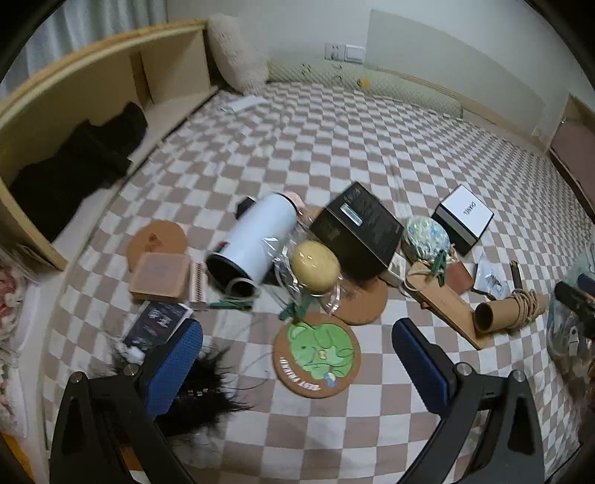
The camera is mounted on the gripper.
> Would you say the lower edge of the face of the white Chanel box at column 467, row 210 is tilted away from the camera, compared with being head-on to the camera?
No
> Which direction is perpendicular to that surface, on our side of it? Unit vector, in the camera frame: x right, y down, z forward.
x=-0.02, y=-0.58, z=-0.82
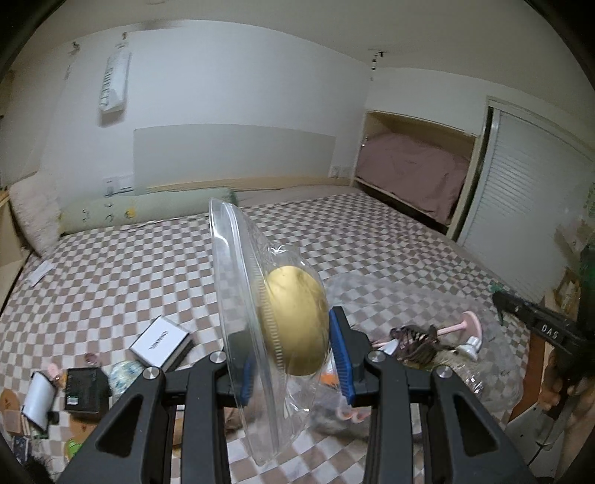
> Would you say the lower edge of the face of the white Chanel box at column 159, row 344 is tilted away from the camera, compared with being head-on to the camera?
No
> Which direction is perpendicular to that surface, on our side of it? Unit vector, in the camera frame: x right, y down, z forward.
x=0.14, y=-0.85, z=-0.51
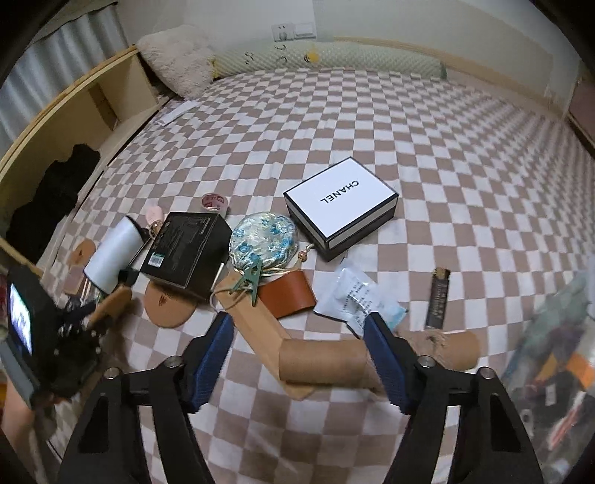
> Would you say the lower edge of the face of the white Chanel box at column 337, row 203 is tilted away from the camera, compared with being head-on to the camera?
No
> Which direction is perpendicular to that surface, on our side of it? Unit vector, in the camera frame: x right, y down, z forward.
x=-0.17, y=-0.50, z=-0.85
